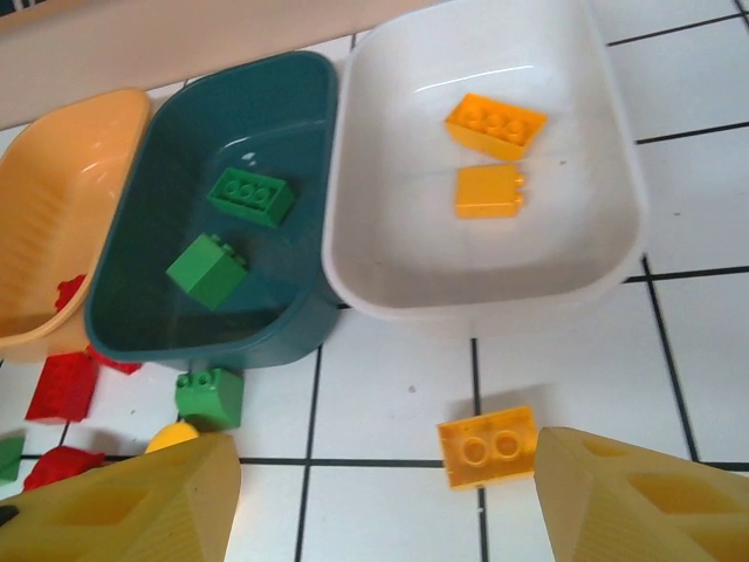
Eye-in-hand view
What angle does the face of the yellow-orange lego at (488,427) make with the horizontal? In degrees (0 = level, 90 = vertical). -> 2°
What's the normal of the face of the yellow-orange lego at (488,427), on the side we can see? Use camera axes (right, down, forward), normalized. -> (-0.32, -0.42, -0.85)
